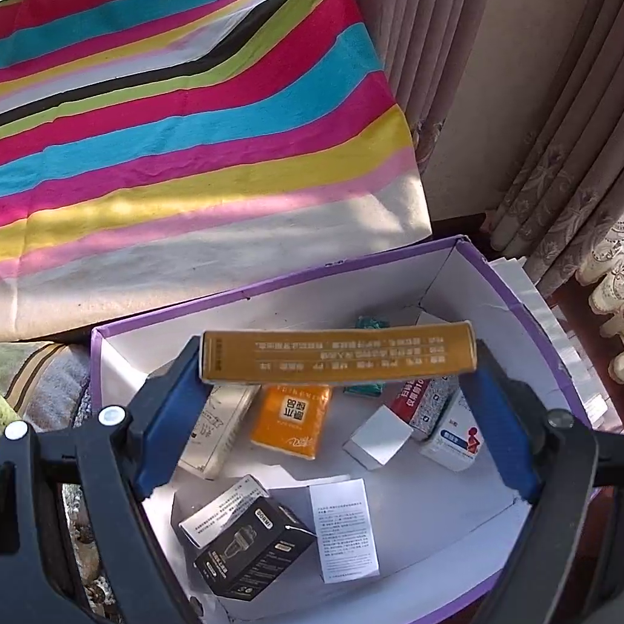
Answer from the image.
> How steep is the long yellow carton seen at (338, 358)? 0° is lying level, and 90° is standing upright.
9°
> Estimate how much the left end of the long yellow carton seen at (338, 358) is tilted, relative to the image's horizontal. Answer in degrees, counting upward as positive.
-2
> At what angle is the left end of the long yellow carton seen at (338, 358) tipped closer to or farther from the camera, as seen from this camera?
0°
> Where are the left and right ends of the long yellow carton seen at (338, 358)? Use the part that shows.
(200, 356) and (477, 348)
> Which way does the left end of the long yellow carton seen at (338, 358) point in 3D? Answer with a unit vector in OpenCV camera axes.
(-1.00, 0.02, 0.07)
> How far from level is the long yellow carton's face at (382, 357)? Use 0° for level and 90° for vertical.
13°
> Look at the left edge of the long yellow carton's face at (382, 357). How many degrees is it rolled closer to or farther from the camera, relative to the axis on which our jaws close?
2° farther
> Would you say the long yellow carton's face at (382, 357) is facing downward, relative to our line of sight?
No
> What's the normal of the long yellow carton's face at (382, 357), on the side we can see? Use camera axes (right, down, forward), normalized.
(-0.10, -0.34, -0.93)
